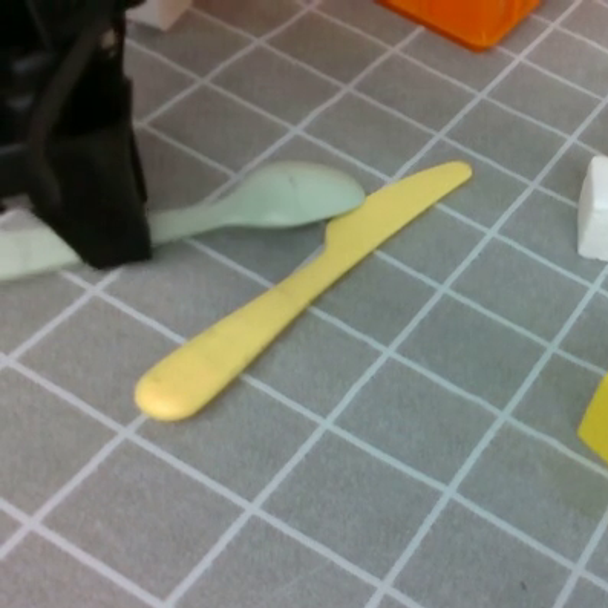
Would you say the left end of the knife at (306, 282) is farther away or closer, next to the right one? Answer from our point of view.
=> closer
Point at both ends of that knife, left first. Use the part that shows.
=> (147, 416) and (459, 152)
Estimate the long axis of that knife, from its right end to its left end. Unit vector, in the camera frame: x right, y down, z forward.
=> x=-0.62, y=0.55, z=-0.57
